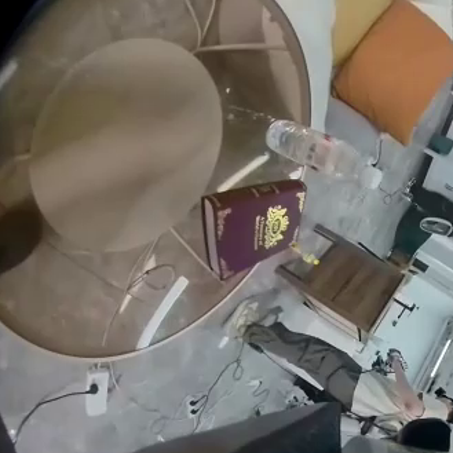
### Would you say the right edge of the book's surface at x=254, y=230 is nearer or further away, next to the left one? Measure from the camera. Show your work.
Normal (right, down, forward): [0.53, 0.38, -0.76]
Result: further away

